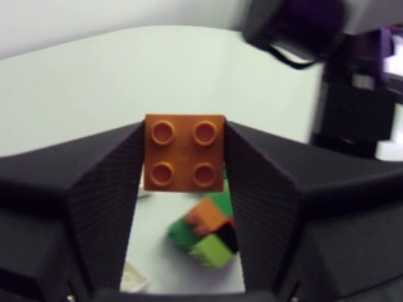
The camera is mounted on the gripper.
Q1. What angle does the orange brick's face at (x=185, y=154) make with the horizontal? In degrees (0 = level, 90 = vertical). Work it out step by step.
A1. Normal (right, down, forward): x=-0.07, y=-0.02, z=-1.00
Up: x=0.21, y=-0.73, z=-0.65
Result: 50°.

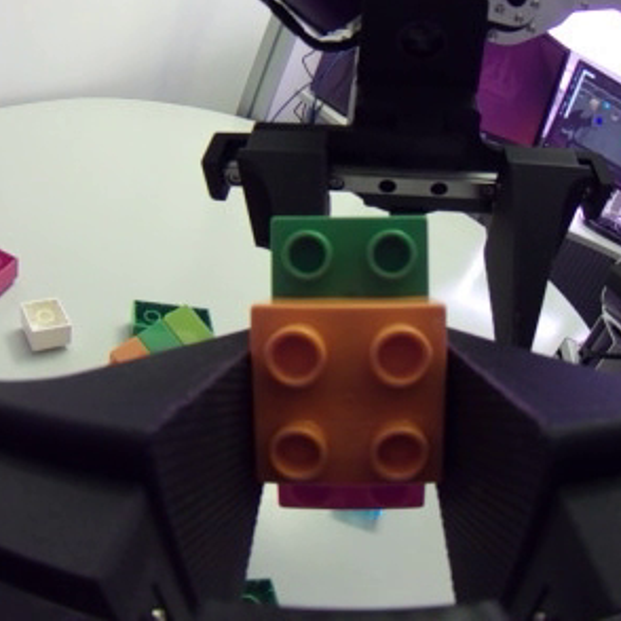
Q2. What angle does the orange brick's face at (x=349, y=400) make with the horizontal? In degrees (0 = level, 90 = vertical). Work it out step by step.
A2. Normal (right, down, forward): x=-0.10, y=0.13, z=-0.99
Up: x=0.31, y=-0.77, z=-0.55
Result: 66°.

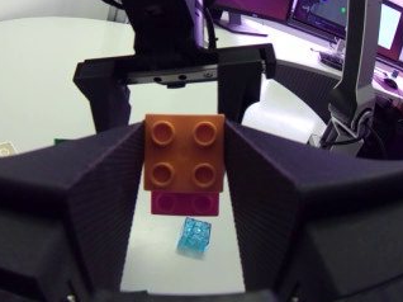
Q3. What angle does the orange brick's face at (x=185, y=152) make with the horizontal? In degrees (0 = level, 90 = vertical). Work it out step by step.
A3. Normal (right, down, forward): x=-0.03, y=0.09, z=-1.00
Up: x=0.29, y=-0.76, z=-0.58
Result: 60°.

